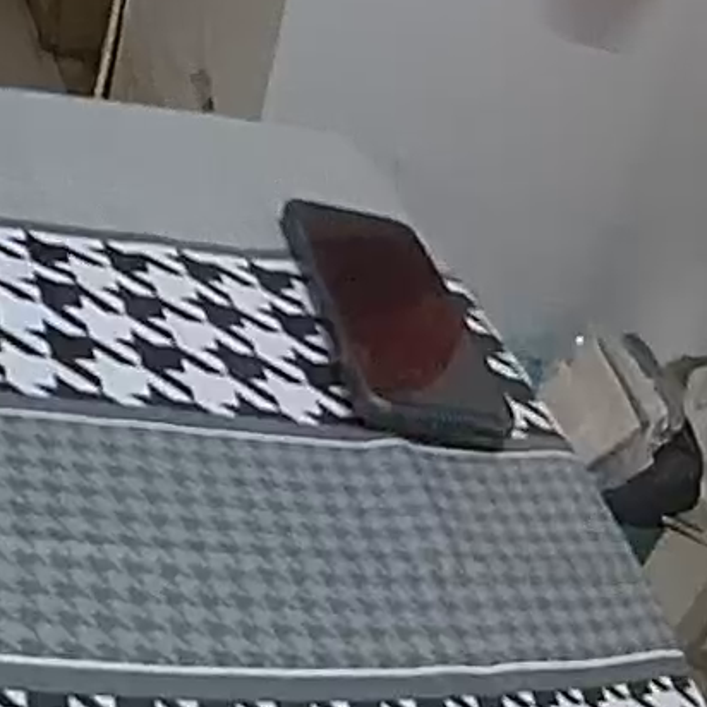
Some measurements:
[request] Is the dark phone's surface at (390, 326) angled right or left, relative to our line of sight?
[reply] Right
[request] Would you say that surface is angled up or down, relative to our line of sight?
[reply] Up
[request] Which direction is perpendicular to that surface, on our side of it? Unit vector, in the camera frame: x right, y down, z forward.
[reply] [0.35, -0.80, -0.49]
